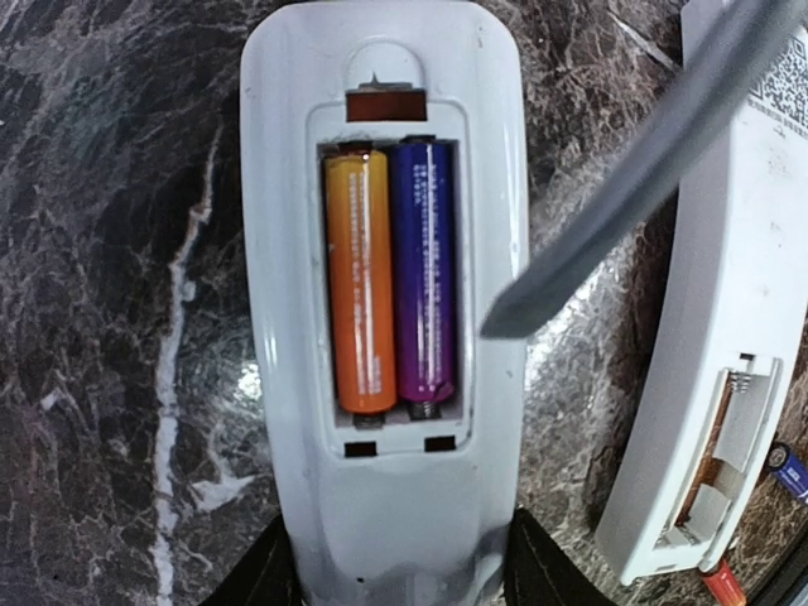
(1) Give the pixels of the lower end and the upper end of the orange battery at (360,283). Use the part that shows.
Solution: (366,415) and (355,151)
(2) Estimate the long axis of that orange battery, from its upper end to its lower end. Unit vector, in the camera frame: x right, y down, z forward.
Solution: (0.03, 0.99, 0.16)
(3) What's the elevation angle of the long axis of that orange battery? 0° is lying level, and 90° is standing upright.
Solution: 1 deg.
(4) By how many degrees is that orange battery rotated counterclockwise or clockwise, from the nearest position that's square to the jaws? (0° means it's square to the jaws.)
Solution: Counterclockwise by 1 deg.
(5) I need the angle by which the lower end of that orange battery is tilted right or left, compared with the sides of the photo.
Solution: Right by 2 deg.
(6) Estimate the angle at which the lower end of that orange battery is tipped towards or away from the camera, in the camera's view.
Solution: Away from the camera by 7 deg.
